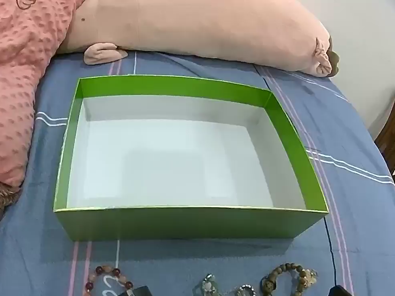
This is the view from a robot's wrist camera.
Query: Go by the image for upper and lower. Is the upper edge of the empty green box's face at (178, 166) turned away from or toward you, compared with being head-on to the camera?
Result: Away
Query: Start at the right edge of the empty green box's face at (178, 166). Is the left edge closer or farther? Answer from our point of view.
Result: Closer
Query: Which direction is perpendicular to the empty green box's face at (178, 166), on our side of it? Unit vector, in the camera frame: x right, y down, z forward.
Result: x=0.21, y=-0.67, z=-0.72
